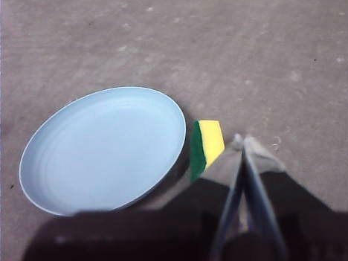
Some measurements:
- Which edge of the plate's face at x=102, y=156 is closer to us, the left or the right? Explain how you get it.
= Normal (right, down, forward): (-0.20, -0.64, -0.74)
Result: right
